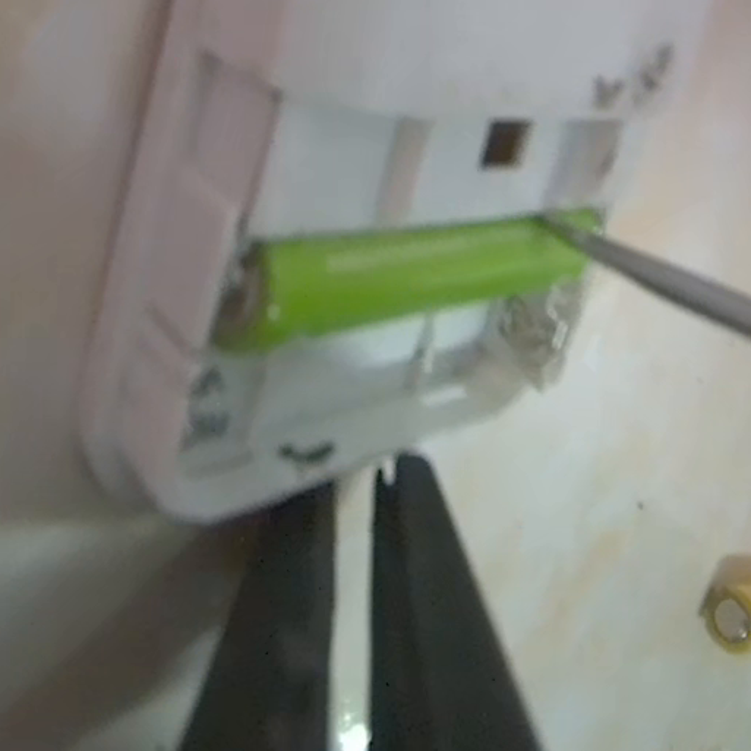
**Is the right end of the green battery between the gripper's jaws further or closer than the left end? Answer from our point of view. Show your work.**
Ends: right (x=604, y=238); left (x=209, y=307)
Axis, left to right (right, down, forward): (0.77, -0.17, 0.61)
Result: further

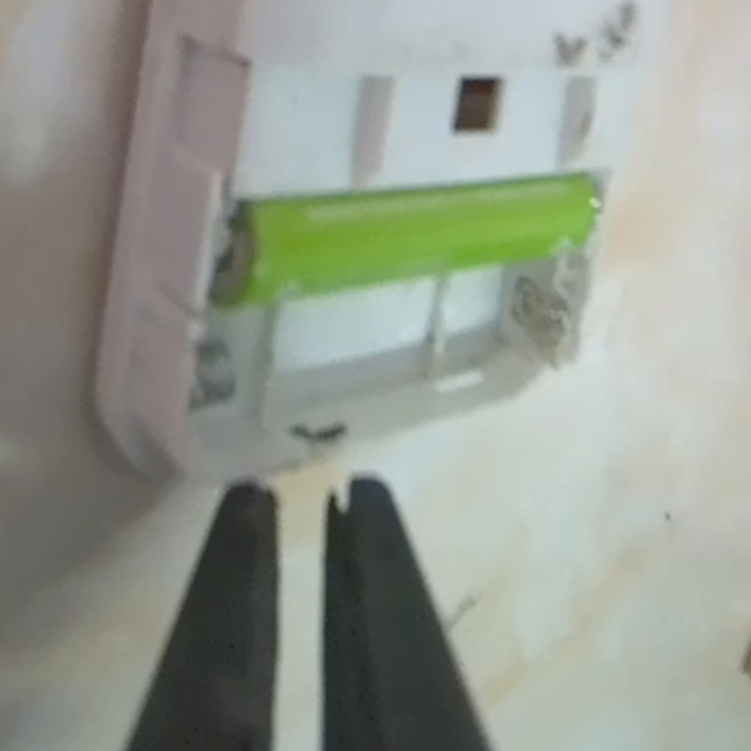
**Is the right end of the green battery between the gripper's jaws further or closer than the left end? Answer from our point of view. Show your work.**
Ends: right (x=602, y=212); left (x=209, y=261)
Axis, left to right (right, down, forward): (0.81, -0.15, 0.56)
Result: further

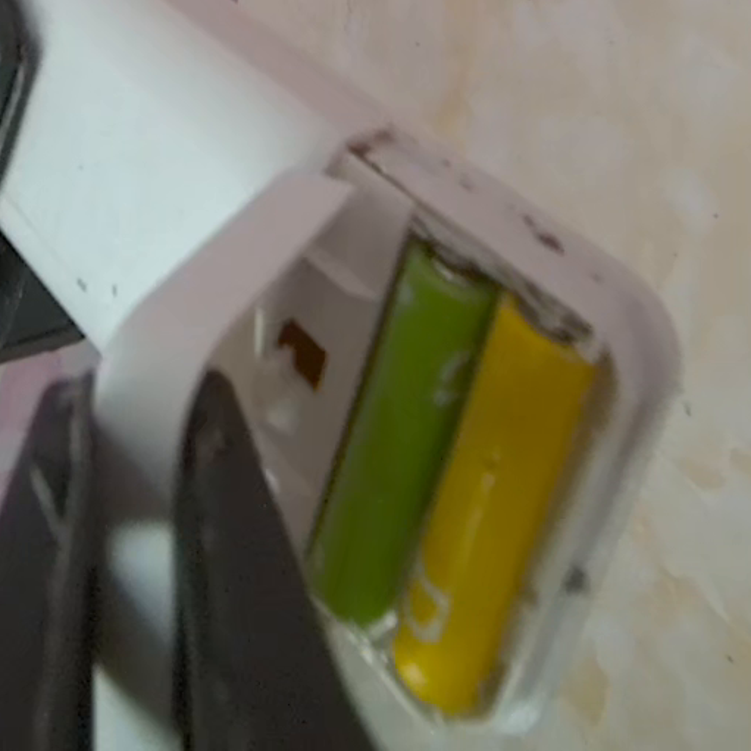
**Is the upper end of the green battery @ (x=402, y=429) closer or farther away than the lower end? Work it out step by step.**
Ends: upper (x=458, y=258); lower (x=339, y=620)
Axis, lower to upper (right, down, forward): (0.35, -0.83, -0.45)
Result: closer

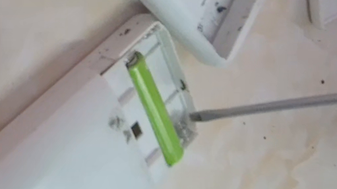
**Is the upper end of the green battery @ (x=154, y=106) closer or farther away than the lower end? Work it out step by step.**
Ends: upper (x=130, y=54); lower (x=179, y=163)
Axis, lower to upper (right, down, forward): (-0.34, -0.78, -0.53)
Result: closer

